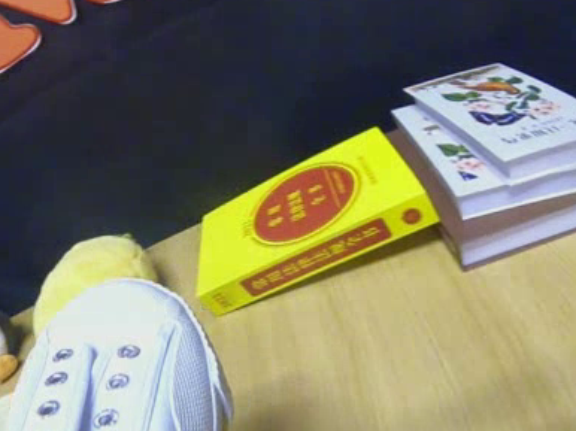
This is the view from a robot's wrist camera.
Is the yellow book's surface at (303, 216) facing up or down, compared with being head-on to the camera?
Up
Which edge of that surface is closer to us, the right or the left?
Right
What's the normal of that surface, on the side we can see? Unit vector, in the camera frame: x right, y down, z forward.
x=-0.52, y=-0.70, z=-0.49
